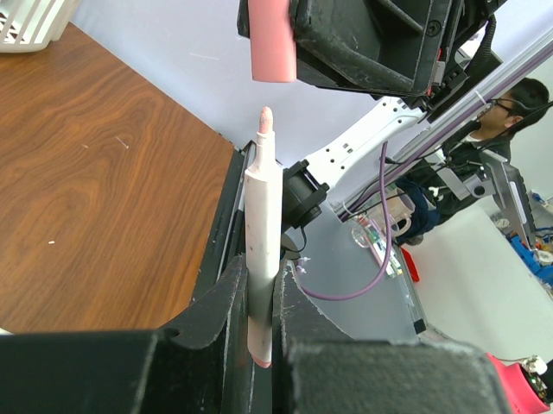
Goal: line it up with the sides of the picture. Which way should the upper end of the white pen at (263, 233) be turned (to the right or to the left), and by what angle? Turn it 2 deg left
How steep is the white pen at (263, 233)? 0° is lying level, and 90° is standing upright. 50 deg
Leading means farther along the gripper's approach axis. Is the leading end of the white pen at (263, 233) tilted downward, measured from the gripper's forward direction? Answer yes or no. No
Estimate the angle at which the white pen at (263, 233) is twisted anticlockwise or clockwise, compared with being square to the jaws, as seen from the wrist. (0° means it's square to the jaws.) 3 deg clockwise
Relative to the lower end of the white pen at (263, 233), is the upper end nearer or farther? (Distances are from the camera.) Nearer
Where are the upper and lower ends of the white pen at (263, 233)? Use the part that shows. (267, 107) and (258, 366)
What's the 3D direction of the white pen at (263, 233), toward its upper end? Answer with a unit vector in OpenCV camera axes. (0.05, -0.92, -0.40)
